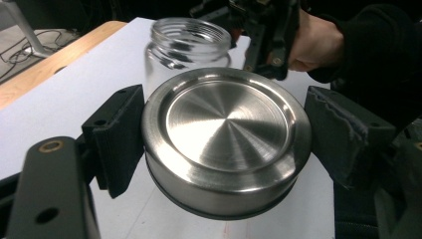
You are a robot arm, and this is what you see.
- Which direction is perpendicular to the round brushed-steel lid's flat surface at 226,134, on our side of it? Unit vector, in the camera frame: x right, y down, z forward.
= [0.06, -0.65, -0.76]
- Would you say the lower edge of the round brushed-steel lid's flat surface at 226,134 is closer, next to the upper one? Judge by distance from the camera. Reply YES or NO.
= YES
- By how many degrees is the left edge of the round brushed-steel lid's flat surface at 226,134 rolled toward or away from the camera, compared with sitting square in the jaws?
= Toward the camera by 4°.
